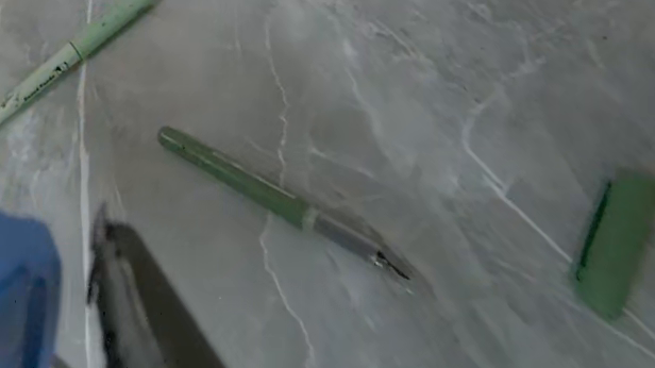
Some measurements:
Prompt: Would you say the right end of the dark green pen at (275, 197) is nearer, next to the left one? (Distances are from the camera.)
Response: Yes.

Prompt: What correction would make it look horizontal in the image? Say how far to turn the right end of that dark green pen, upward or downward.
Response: Turn it up by 29°.

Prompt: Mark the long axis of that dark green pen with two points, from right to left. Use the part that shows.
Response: (414, 273) and (158, 133)

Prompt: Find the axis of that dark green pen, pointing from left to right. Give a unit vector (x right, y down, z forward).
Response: [0.90, 0.38, -0.21]

